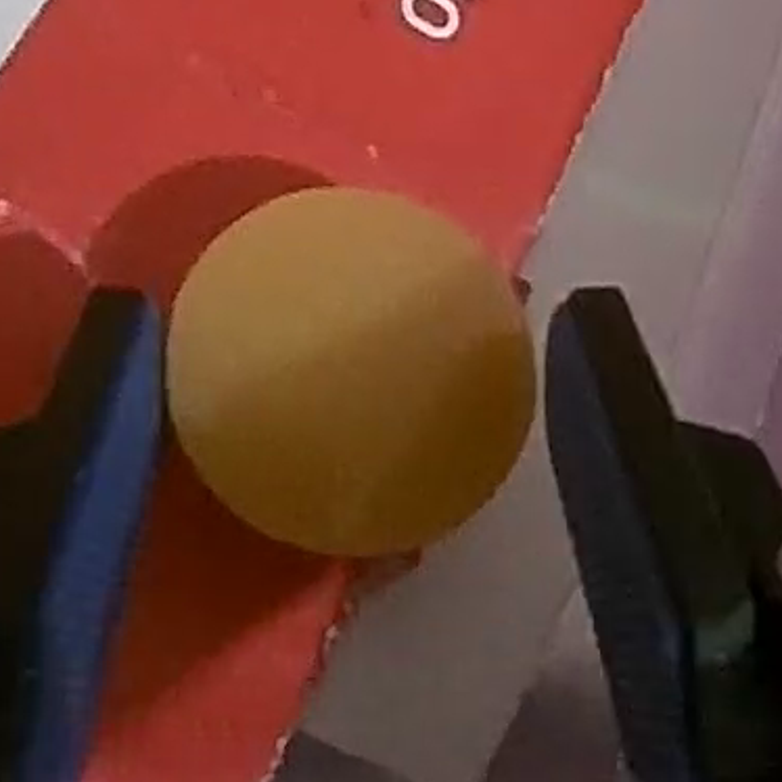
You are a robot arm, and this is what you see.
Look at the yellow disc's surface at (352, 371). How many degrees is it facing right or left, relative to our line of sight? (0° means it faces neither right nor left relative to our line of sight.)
right by 10 degrees
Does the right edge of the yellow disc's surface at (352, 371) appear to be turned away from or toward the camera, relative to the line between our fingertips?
away
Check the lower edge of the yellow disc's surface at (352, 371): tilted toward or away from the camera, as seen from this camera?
toward
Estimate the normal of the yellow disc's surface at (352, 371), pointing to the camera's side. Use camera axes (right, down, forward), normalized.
x=0.21, y=-0.16, z=-0.97
